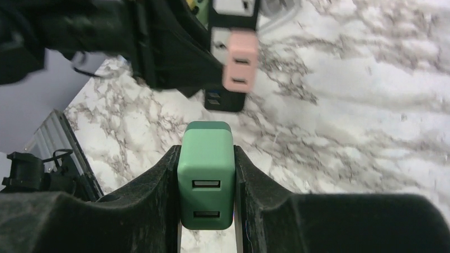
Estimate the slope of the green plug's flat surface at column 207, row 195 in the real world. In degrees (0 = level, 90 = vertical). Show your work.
Normal (right, down, forward): (0.02, 0.30, -0.95)
Up: (-0.43, -0.34, -0.84)
Result: 46°
